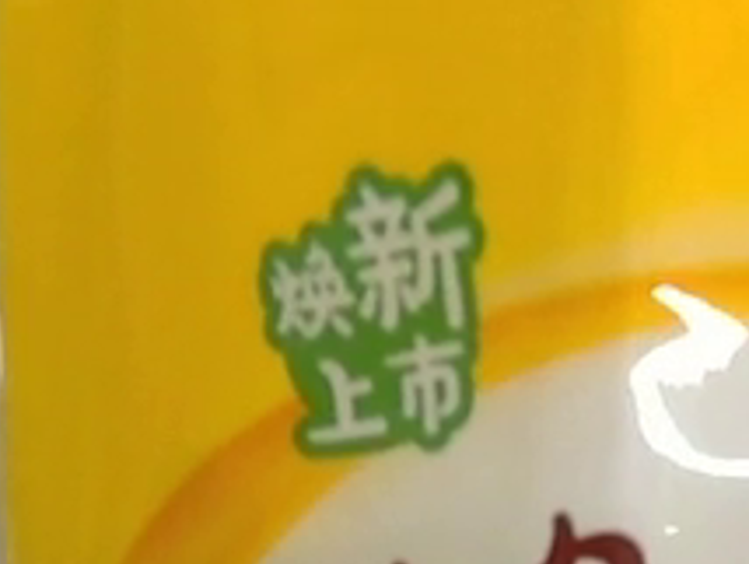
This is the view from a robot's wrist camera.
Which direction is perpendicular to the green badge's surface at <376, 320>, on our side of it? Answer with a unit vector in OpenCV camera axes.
[-0.30, 0.07, -0.95]

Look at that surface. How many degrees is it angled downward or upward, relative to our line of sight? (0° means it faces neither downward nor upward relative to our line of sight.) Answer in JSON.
{"direction": "down", "degrees": 5}

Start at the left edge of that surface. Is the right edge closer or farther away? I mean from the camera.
closer

